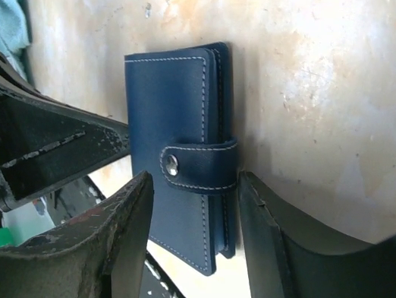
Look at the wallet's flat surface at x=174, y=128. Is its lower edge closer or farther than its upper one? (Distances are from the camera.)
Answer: Farther
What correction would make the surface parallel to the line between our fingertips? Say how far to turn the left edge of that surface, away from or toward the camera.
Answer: Turn it toward the camera by 46°
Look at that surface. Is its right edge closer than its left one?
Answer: Yes
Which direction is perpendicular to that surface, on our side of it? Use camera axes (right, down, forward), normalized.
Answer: [-0.73, 0.20, -0.66]
